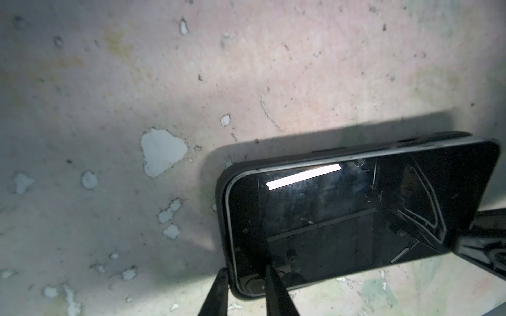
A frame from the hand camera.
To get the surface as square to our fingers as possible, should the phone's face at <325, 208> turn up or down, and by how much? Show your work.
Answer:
Normal (right, down, forward): x=0.21, y=0.20, z=-0.96
Fingers: x=-0.05, y=-0.38, z=0.92
Result: turn it 11 deg down
